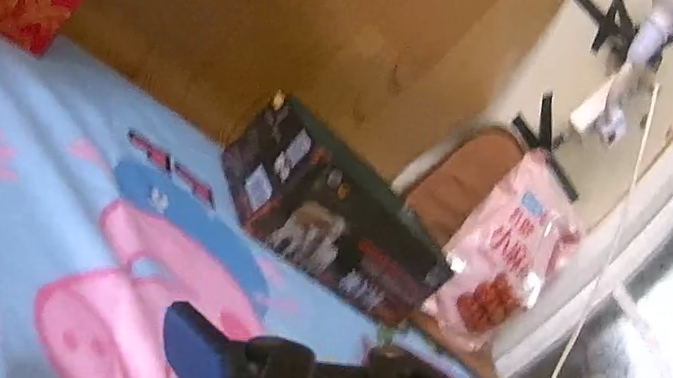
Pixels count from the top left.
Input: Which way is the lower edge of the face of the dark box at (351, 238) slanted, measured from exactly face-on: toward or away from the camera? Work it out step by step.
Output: Normal (right, down, forward): x=0.33, y=0.50, z=-0.80
Result: away
